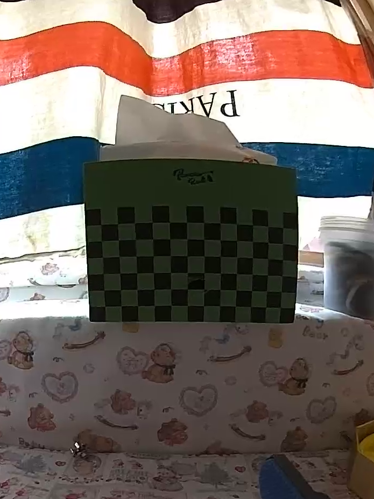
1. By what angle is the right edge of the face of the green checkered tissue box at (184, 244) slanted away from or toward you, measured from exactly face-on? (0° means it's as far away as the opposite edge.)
away by 5°
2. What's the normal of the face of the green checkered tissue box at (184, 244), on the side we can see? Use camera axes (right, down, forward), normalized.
x=0.09, y=0.02, z=-1.00
